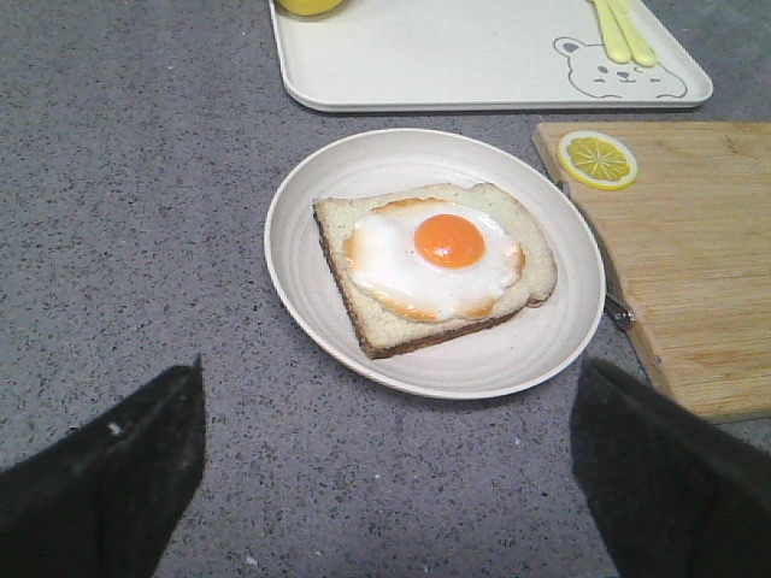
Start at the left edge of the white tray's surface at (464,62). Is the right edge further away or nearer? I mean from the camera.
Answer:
Further away.
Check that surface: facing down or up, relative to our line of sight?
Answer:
Up.
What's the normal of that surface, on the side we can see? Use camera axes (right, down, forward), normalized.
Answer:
[0.15, -0.58, -0.80]
